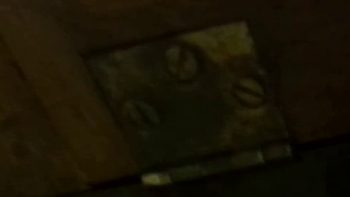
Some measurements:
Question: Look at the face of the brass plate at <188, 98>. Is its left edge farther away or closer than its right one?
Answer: farther away

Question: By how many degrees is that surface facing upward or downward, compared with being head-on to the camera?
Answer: down by 19 degrees

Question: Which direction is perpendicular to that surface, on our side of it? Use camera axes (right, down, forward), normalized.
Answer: (-0.39, 0.30, -0.87)

